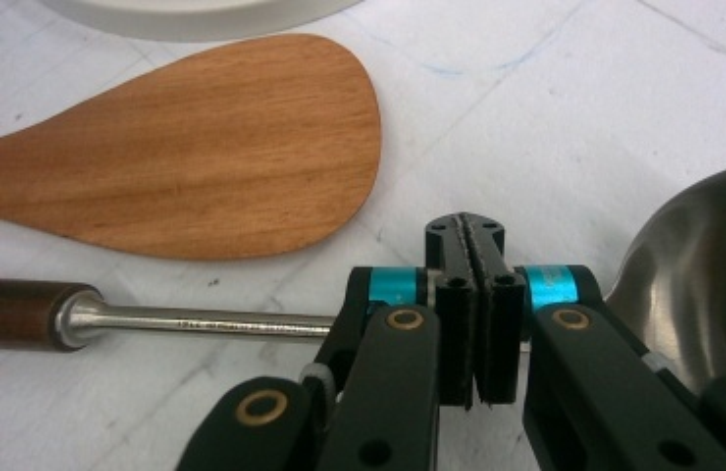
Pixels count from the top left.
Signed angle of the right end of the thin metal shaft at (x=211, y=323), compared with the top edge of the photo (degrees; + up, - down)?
-3
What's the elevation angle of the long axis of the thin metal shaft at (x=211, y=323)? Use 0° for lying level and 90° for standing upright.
2°.
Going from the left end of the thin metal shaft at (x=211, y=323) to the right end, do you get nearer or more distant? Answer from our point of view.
Nearer.
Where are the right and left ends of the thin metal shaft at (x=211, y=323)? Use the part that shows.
(x=331, y=329) and (x=61, y=315)
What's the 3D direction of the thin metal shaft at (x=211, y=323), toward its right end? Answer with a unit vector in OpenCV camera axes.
[0.99, 0.04, -0.15]
